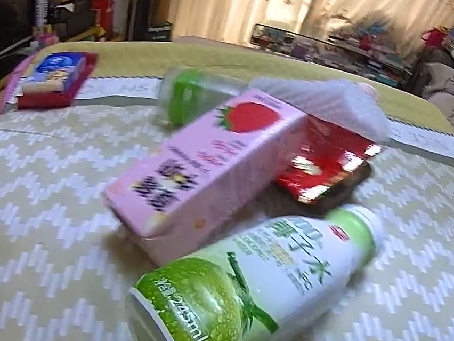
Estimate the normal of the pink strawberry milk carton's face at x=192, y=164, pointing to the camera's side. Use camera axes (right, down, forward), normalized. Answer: [-0.10, -0.65, -0.75]
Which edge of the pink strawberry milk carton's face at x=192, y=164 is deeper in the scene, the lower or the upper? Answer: Upper
